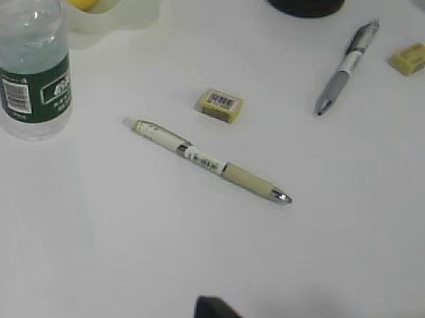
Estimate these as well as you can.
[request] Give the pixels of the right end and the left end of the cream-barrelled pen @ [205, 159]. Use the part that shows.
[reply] [290, 203] and [126, 118]
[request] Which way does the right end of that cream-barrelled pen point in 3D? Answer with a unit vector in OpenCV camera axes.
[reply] x=0.86, y=0.46, z=-0.21
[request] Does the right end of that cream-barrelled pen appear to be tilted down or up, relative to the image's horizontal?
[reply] down
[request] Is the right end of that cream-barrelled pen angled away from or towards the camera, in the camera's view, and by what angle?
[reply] 13 degrees towards the camera
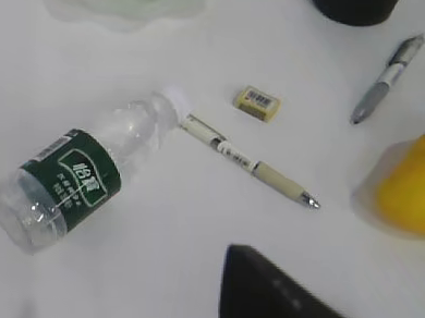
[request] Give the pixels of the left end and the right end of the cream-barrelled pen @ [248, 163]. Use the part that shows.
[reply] [184, 120] and [319, 209]
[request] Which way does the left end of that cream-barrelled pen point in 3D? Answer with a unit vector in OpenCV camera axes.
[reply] x=-0.80, y=-0.56, z=0.23
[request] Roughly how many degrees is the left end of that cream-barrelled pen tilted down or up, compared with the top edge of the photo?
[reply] 33 degrees up
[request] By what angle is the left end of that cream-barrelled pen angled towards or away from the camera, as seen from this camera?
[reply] 10 degrees away from the camera
